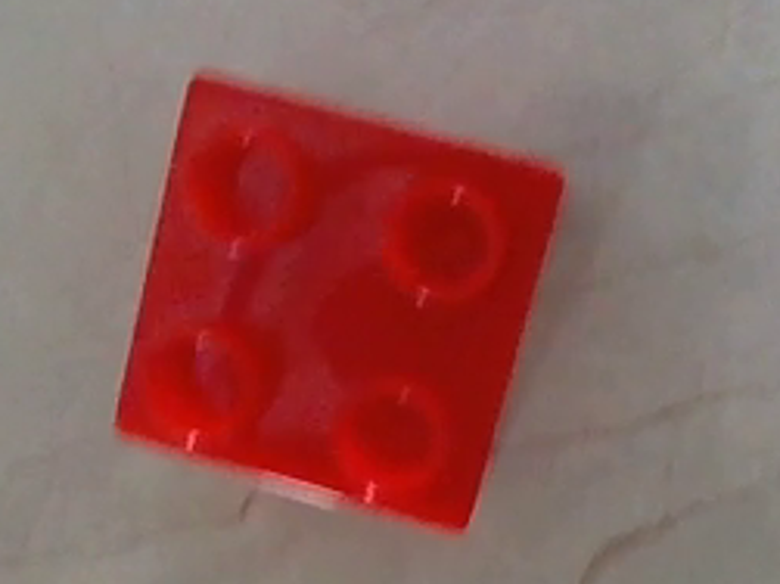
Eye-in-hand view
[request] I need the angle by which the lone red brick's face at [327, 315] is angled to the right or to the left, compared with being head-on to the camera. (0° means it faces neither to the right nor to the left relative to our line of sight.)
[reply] 9° to the left
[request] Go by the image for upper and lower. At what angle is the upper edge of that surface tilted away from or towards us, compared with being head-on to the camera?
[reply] 5° towards us
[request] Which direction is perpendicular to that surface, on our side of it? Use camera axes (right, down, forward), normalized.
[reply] [-0.11, 0.06, -0.99]
